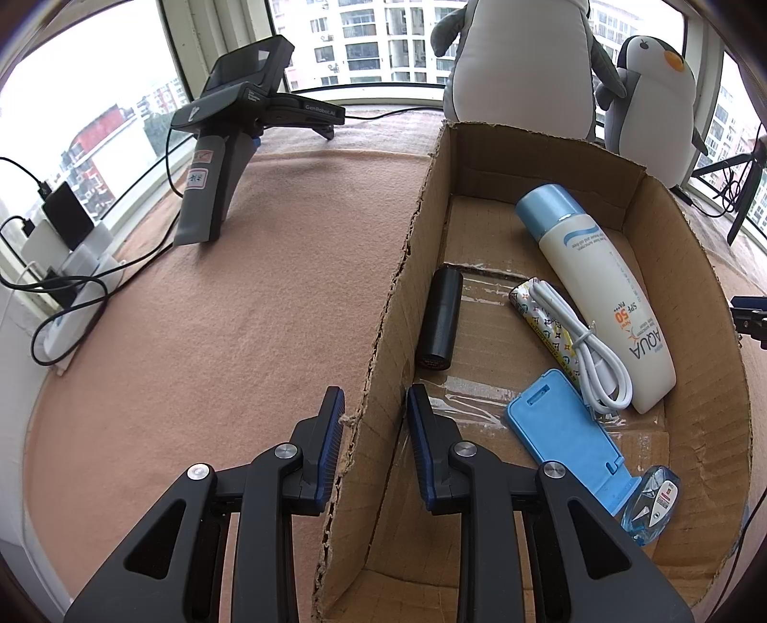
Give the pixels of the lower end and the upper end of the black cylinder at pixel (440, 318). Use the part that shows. (431, 369) and (448, 266)
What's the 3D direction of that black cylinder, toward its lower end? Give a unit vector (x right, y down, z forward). [-0.24, 0.83, -0.51]
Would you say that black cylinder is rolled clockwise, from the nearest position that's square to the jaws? yes
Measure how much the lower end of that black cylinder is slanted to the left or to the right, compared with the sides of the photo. to the left by 10 degrees
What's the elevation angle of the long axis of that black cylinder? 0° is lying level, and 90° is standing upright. 1 degree
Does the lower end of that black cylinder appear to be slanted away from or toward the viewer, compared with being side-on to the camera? toward the viewer
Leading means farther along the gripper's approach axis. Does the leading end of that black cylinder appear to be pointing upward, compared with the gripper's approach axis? yes
